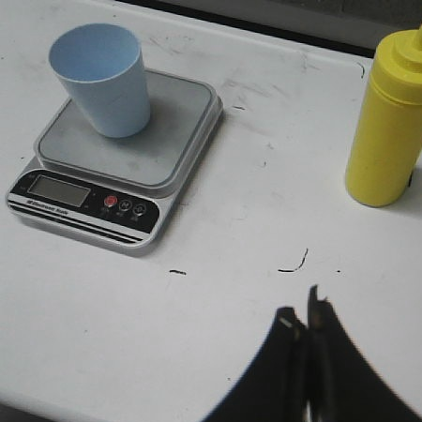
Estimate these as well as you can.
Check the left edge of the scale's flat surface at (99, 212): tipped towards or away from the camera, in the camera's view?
Away.

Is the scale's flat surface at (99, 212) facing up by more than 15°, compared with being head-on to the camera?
Yep.

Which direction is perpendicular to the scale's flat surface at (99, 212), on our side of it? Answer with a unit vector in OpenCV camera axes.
(-0.15, -0.43, -0.89)

